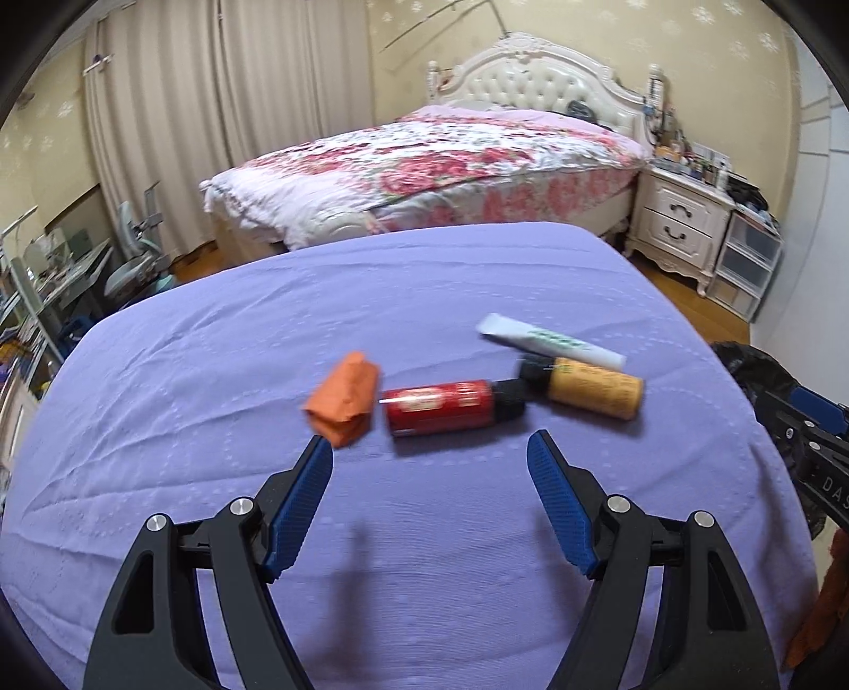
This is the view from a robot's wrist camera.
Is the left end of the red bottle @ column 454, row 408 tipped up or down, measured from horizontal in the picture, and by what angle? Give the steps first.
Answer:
Ends: left column 382, row 416; right column 526, row 397
Result: down by 8 degrees
